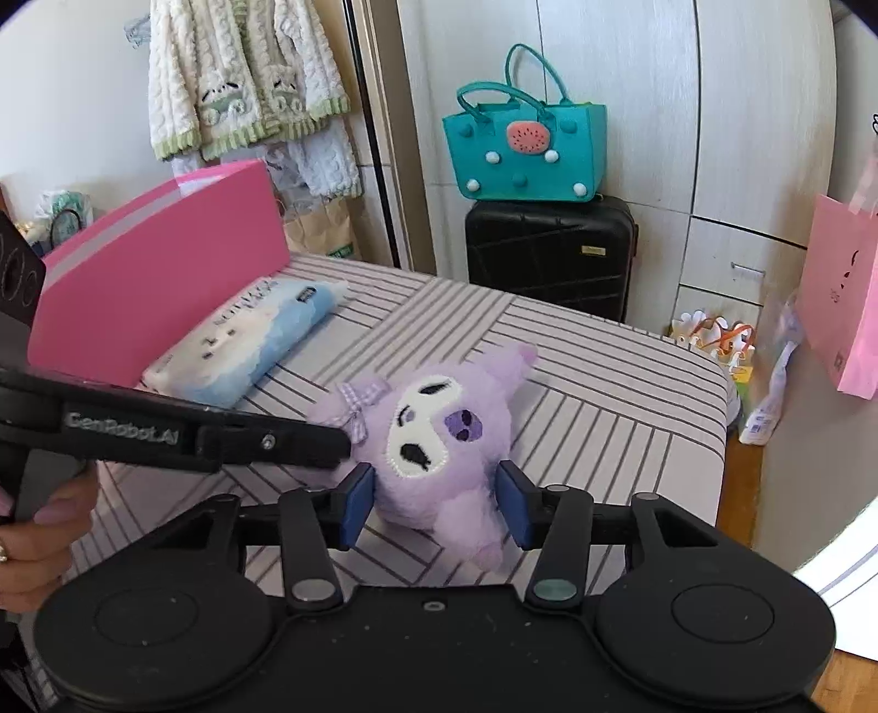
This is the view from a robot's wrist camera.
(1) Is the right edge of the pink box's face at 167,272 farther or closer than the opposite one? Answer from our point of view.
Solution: Farther
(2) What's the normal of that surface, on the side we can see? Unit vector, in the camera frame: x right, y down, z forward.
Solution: (0.86, 0.27, -0.43)
